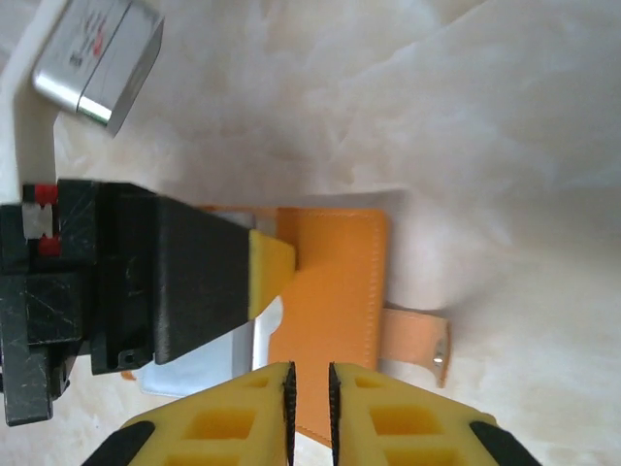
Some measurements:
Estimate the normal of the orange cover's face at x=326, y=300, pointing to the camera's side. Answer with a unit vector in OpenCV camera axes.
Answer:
[-0.52, -0.02, -0.86]
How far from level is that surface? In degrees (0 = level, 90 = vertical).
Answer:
2°
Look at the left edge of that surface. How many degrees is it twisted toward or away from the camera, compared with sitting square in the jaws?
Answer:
31° away from the camera
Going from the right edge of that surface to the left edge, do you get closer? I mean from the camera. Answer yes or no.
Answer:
no
